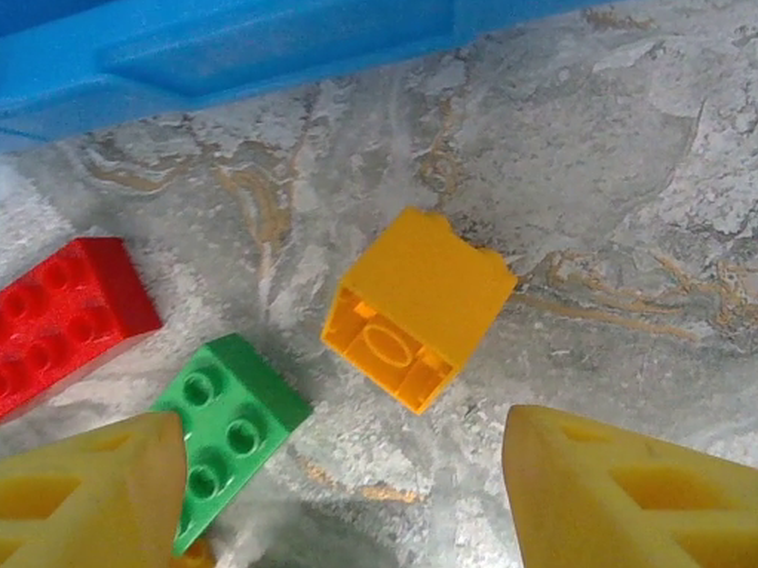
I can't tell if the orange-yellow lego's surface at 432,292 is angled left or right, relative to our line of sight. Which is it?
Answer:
right
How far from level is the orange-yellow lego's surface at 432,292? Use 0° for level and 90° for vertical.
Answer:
43 degrees
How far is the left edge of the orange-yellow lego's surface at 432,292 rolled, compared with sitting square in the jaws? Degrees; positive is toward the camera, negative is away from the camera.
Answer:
11
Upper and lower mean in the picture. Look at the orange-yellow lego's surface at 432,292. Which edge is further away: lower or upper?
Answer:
upper
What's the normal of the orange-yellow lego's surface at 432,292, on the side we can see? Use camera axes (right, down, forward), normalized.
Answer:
(0.24, -0.49, -0.84)
